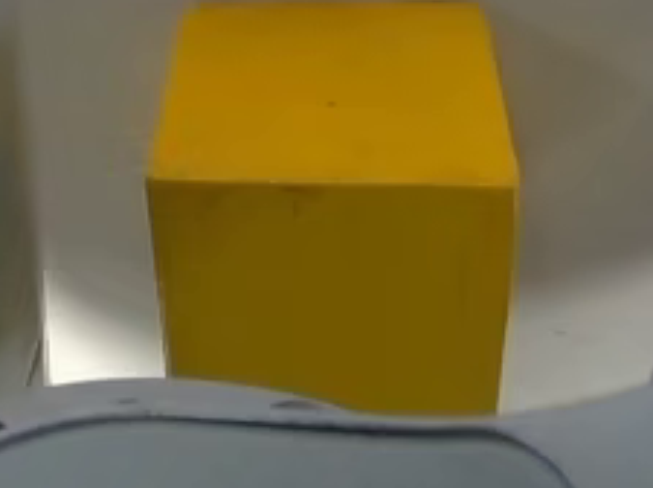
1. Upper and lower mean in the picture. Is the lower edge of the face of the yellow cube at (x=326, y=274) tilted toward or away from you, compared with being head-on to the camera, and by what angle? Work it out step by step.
Normal (right, down, forward): [0.01, 0.62, -0.78]
Result: 40° away from me
